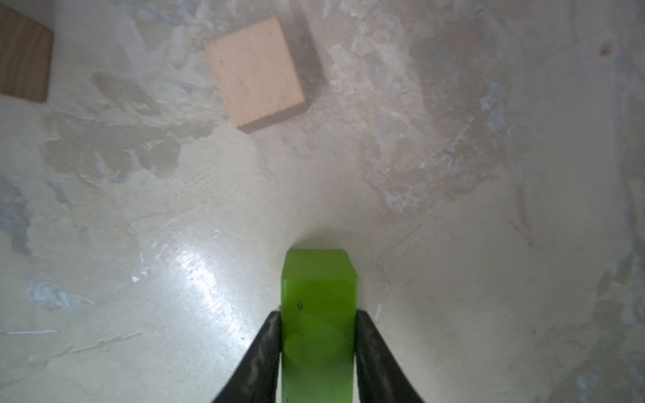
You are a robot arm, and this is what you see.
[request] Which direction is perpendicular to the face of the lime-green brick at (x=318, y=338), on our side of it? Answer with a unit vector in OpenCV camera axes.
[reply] (0.10, 0.09, -0.99)
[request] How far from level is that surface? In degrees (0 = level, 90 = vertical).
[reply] 4 degrees
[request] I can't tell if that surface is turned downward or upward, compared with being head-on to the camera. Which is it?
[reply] downward
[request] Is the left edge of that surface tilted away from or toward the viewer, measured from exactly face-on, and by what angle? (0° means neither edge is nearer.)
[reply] toward the viewer by 5 degrees
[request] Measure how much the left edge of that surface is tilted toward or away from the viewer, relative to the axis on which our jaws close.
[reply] toward the viewer by 4 degrees
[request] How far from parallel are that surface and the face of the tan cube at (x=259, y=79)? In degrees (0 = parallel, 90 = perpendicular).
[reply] 4 degrees
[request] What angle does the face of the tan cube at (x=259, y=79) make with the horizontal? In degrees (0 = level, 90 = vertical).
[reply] 1 degree
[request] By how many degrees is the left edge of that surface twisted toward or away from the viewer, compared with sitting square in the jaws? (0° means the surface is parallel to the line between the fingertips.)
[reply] toward the viewer by 2 degrees
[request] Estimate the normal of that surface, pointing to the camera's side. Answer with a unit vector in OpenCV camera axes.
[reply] (0.06, 0.16, -0.99)
